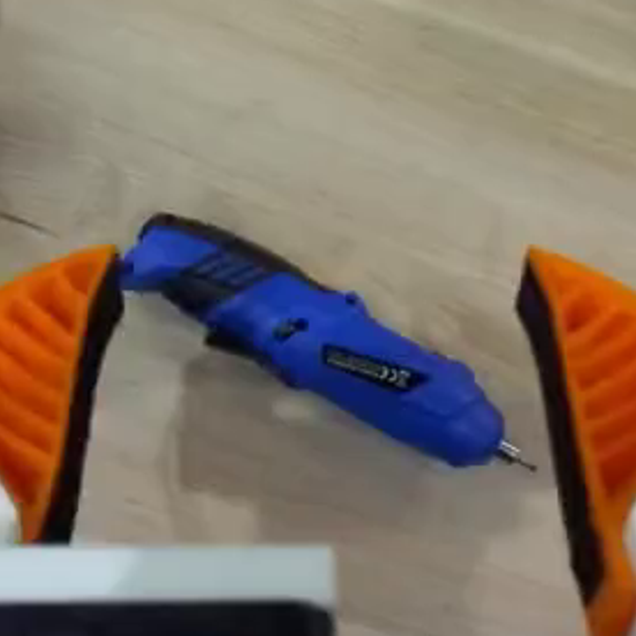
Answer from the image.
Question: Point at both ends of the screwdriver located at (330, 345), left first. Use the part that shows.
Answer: (139, 232) and (532, 463)

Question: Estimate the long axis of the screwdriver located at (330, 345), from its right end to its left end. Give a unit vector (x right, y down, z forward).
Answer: (-0.86, -0.50, 0.00)

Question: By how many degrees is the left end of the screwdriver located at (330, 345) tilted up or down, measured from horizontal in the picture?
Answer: up by 30°

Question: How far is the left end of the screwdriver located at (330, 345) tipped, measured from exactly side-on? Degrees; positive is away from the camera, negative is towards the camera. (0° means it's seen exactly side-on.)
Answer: -2

